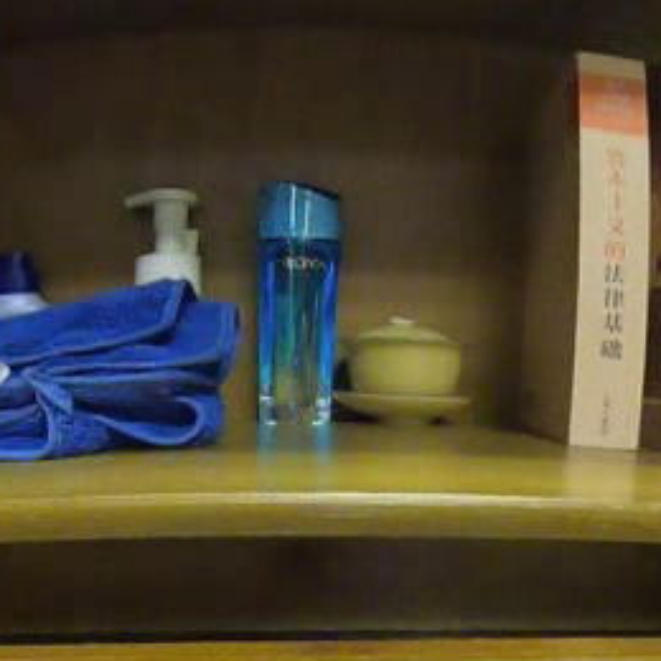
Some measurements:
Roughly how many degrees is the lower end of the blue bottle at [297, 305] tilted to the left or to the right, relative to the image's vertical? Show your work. Ends: lower [297, 431]; upper [298, 181]
Result: 0 degrees
